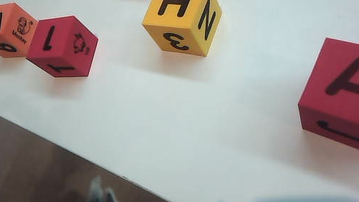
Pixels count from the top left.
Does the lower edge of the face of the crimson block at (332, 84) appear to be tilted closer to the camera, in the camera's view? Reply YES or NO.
YES
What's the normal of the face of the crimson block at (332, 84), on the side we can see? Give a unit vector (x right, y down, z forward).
[-0.37, -0.36, -0.86]
